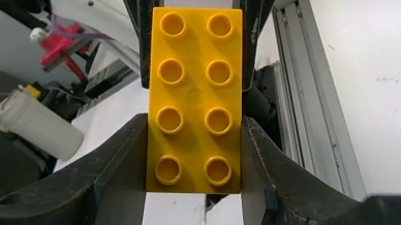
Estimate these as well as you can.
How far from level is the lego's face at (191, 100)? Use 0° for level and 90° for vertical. 53 deg
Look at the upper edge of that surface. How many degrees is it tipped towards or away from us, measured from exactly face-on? 6 deg away
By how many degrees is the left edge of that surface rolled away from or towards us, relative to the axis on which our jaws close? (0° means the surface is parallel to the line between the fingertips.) 0 deg
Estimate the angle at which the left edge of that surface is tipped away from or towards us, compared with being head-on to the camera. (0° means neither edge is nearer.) 3 deg away
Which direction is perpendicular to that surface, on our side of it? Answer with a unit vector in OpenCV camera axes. x=-0.03, y=-0.08, z=-1.00
